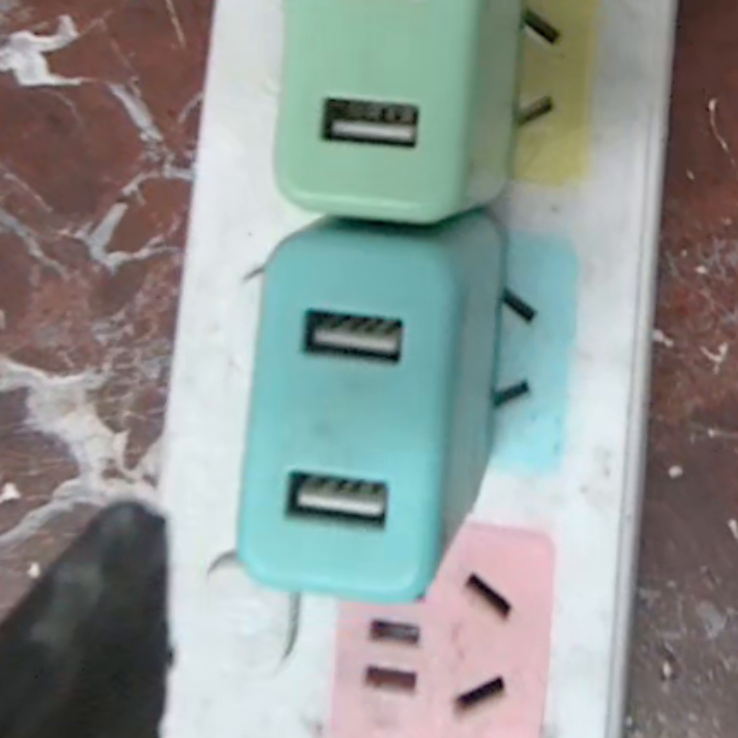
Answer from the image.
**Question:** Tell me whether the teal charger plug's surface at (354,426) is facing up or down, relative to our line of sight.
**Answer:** down

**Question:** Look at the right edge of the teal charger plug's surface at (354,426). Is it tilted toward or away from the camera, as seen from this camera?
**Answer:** toward the camera

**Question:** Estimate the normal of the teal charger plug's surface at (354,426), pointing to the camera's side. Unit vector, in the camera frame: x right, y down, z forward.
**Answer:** x=-0.21, y=0.22, z=-0.95

